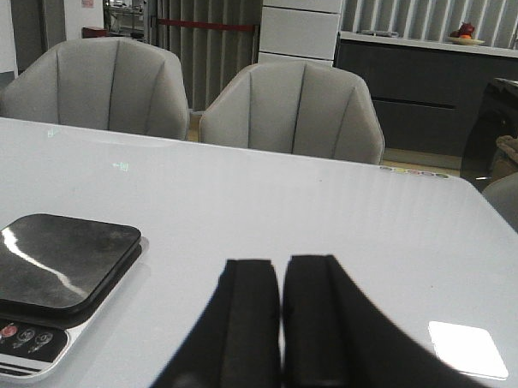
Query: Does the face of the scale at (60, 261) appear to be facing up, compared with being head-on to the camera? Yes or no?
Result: yes
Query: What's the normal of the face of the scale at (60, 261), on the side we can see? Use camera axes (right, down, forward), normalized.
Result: [0.08, -0.91, -0.41]
